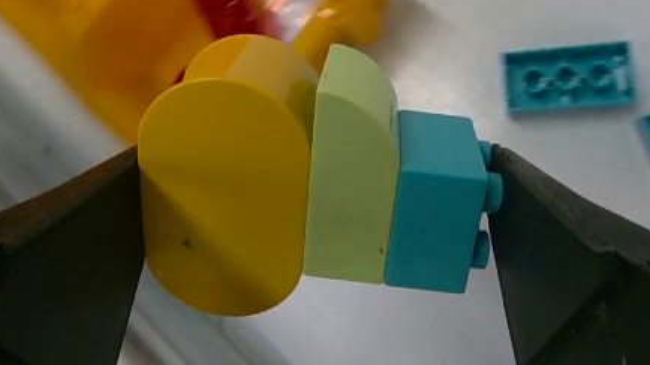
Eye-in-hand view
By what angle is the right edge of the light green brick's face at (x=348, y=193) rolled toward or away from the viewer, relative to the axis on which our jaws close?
0 deg
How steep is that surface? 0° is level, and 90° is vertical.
31 deg
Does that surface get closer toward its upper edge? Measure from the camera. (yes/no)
yes
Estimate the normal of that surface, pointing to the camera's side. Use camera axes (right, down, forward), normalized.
(-0.04, 0.46, -0.89)
